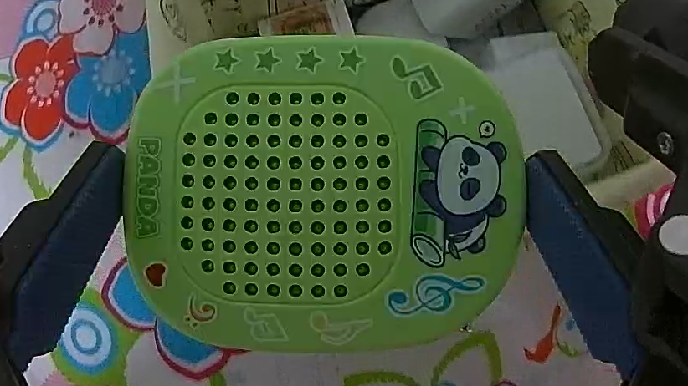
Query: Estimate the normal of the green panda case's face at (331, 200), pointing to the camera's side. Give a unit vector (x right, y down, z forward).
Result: x=0.03, y=-0.01, z=-1.00
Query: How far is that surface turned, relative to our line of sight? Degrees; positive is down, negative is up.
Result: 0
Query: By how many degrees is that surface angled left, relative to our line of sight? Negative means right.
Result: 0
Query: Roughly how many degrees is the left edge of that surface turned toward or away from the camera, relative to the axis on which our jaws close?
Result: Away by 2 deg.
